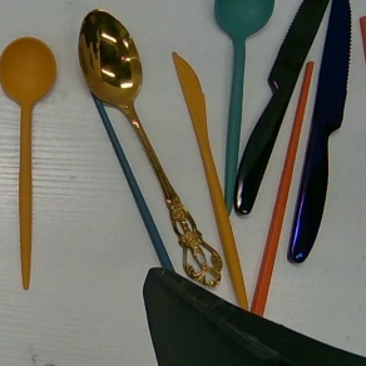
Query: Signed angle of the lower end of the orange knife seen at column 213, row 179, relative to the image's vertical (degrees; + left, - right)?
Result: -13
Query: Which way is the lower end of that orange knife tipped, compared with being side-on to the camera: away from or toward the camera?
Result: toward
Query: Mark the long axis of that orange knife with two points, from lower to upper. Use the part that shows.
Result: column 243, row 309 and column 182, row 50
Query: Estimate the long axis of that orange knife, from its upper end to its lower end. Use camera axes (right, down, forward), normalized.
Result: (0.21, 0.95, -0.22)
